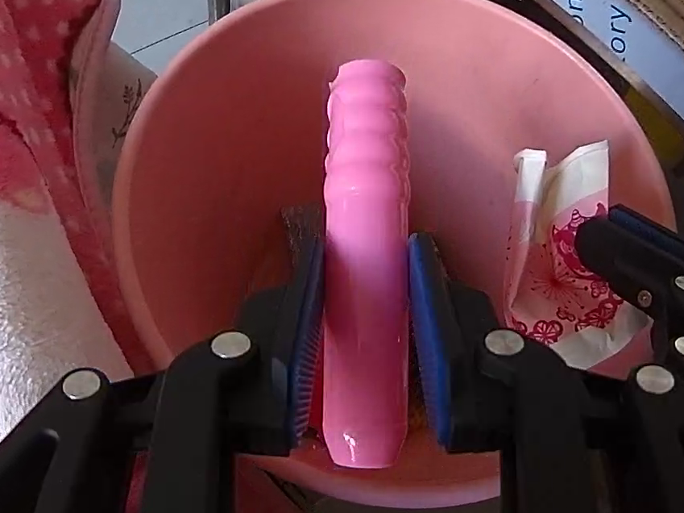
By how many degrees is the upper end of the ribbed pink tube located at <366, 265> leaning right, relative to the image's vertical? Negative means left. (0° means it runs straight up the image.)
-1
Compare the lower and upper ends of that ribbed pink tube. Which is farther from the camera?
Upper
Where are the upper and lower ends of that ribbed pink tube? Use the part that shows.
<364, 59> and <369, 469>
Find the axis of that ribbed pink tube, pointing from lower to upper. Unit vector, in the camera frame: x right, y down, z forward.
x=0.01, y=-0.98, z=0.21
